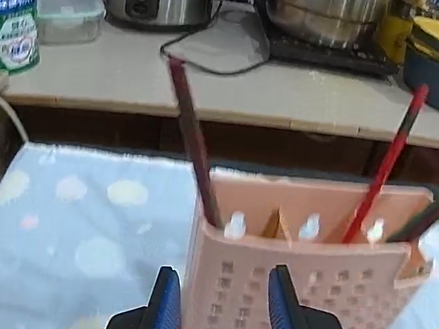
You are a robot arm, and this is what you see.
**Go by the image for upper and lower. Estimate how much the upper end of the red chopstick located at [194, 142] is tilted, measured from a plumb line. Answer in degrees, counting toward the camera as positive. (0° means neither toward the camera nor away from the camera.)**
-2

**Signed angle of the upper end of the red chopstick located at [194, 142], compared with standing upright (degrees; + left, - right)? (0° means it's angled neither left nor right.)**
19

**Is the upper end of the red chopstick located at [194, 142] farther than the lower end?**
Nope.

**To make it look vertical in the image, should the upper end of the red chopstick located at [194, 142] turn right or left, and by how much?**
Turn it right by 14 degrees.

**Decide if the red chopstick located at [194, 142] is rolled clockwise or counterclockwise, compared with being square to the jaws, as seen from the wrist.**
Counterclockwise.

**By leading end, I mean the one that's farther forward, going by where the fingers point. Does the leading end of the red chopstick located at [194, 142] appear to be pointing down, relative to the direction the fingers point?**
Yep.

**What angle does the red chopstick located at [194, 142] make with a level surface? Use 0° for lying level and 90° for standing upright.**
71 degrees.

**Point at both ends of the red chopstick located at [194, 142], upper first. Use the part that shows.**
[173, 54] and [216, 230]

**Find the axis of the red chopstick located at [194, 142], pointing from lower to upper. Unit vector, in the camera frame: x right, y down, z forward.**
(-0.17, -0.82, -0.55)

